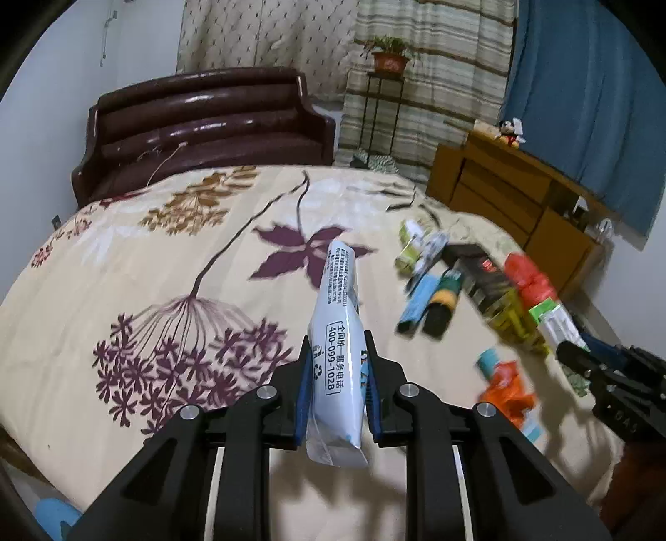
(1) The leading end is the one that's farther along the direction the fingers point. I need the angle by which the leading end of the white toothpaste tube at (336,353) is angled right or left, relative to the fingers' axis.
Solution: right by 2°
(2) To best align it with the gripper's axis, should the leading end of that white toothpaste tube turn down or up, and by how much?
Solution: turn it down by 28°
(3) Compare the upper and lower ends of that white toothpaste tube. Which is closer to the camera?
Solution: the lower end
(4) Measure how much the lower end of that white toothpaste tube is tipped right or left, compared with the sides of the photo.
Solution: left by 2°
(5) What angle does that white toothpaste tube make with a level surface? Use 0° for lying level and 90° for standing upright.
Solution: 1°
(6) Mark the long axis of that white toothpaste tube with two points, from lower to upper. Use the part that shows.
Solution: (331,467) and (340,237)
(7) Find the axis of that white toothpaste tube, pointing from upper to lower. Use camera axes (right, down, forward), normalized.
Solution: (-0.04, 0.66, -0.75)
